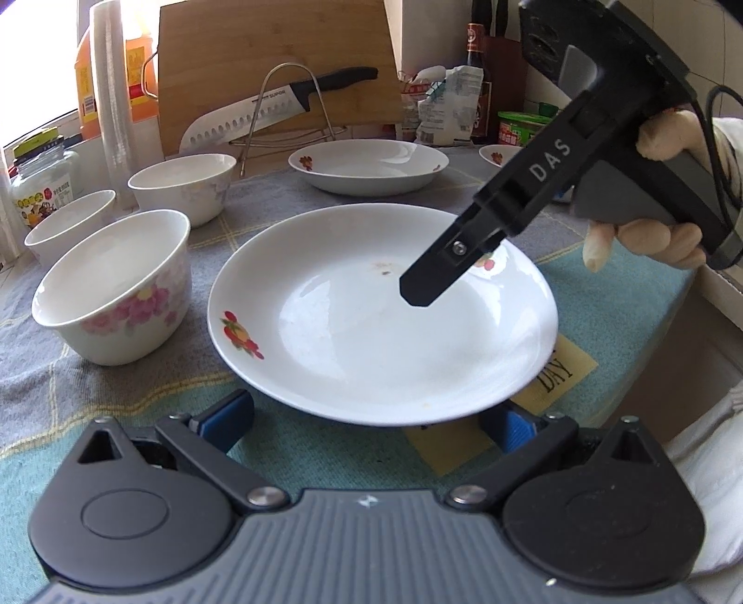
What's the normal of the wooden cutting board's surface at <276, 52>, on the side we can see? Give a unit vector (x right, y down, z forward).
x=0.40, y=0.23, z=-0.89
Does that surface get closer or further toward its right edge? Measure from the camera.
further
